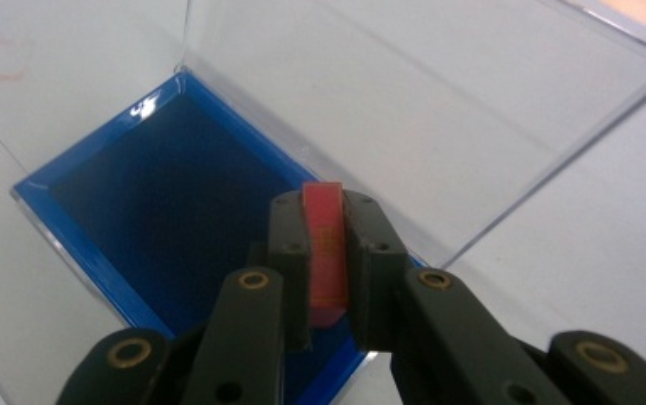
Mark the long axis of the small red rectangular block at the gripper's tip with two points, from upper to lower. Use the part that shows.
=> (322, 182) and (334, 326)
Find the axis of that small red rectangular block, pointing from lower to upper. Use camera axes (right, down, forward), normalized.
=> [-0.07, -0.86, 0.50]
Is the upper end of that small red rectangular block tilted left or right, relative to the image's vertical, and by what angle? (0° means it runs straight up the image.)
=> left by 5°
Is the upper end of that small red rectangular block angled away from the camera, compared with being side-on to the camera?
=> yes
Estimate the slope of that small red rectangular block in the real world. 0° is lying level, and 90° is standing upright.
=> 6°
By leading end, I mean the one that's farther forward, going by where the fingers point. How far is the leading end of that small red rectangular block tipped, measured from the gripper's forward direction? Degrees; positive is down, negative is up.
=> -43
